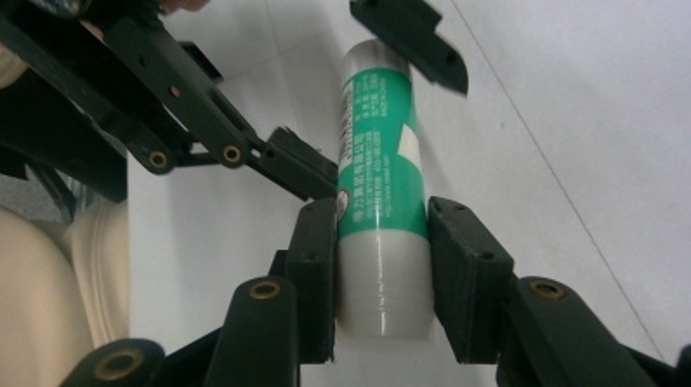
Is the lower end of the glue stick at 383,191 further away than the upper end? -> Nope.
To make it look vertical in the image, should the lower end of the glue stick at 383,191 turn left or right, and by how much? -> Turn it left by 3 deg.
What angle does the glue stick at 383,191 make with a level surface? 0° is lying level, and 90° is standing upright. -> 7 deg.
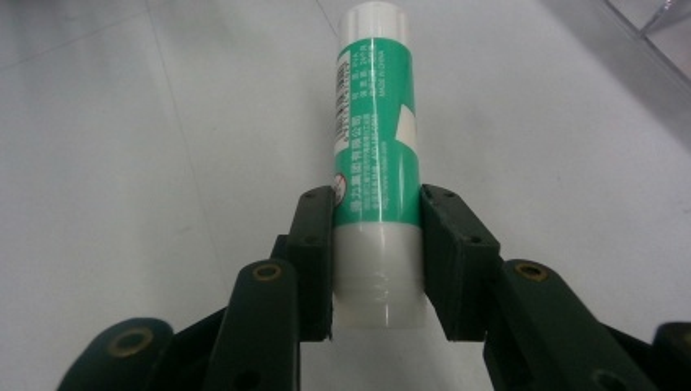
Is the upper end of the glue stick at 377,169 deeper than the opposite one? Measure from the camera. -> Yep.
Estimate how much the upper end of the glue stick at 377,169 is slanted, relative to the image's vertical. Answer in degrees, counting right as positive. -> -2
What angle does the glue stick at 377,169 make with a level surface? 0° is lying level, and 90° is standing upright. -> 3 deg.
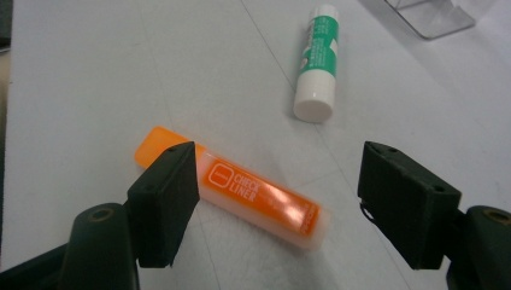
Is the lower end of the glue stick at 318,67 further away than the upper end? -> Nope.
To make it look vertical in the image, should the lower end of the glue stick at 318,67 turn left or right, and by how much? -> Turn it right by 7 deg.
